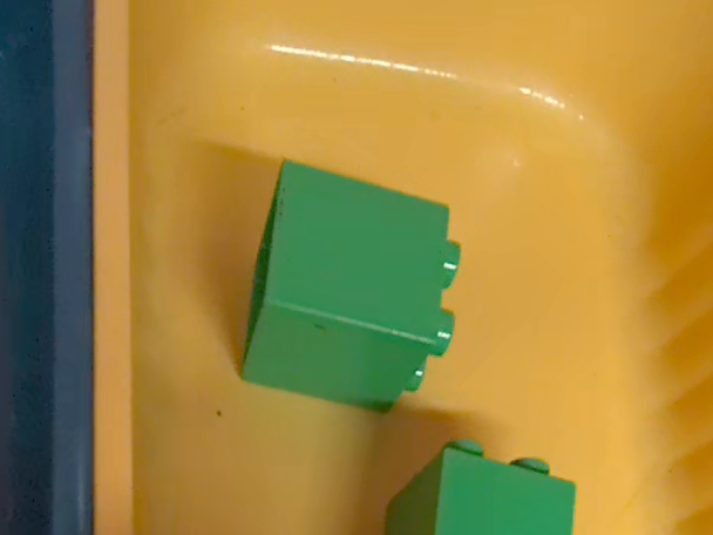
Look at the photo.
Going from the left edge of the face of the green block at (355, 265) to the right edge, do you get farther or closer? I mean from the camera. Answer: Farther.
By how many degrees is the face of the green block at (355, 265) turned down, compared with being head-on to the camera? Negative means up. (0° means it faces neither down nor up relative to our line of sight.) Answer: -32
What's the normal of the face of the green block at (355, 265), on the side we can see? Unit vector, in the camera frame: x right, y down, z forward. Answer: x=0.27, y=-0.52, z=-0.81
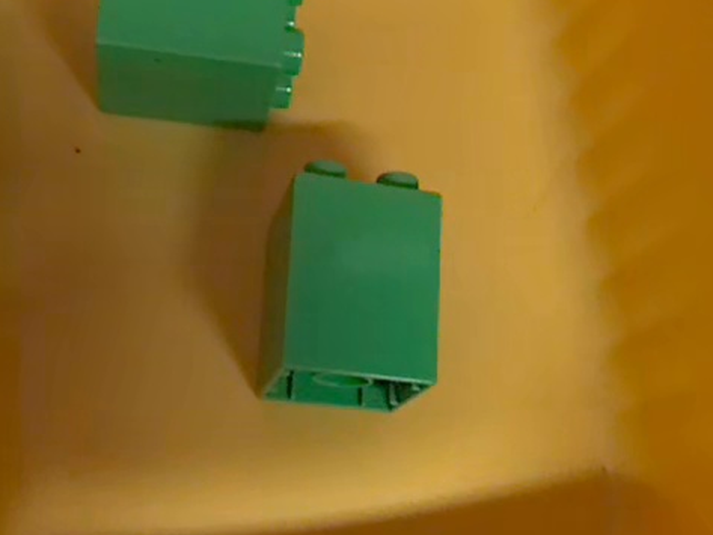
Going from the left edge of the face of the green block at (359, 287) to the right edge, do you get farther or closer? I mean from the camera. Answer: Farther.
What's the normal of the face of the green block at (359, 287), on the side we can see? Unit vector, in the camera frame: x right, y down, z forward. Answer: x=0.22, y=-0.29, z=-0.93
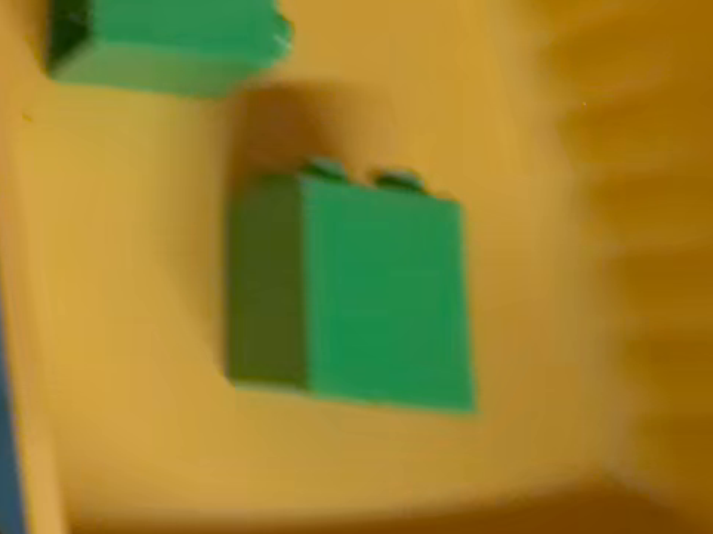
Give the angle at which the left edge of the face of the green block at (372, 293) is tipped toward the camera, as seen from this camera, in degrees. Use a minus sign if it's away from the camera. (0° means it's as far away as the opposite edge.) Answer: 32
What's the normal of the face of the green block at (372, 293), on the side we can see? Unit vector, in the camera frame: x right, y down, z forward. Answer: x=0.52, y=-0.09, z=-0.85
